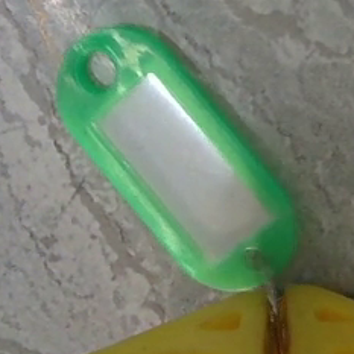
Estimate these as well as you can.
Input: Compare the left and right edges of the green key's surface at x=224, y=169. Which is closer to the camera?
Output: The right edge.
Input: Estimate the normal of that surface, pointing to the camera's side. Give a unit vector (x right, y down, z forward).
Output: (-0.36, 0.35, -0.87)
